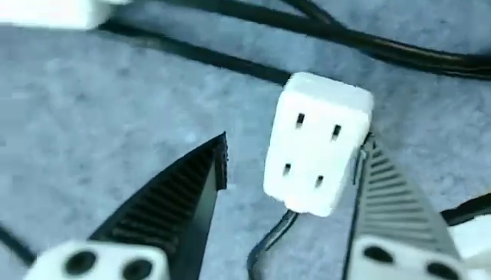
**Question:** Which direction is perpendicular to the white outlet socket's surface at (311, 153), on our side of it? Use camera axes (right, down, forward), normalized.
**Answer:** [-0.20, 0.58, -0.79]

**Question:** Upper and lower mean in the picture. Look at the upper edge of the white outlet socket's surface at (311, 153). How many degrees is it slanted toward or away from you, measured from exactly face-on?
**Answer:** 38° toward.

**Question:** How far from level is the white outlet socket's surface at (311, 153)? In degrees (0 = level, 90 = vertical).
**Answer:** 13°.

